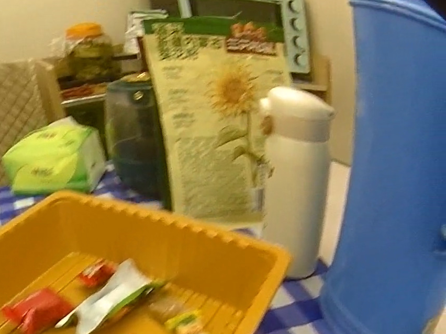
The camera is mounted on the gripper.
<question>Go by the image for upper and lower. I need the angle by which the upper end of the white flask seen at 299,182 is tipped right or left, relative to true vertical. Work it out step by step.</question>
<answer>Ends: upper 292,87; lower 294,278
Axis, lower to upper (right, down, forward): x=-0.06, y=-0.94, z=-0.33
Up: x=0.03, y=-0.93, z=-0.38
Result: 6 degrees left</answer>
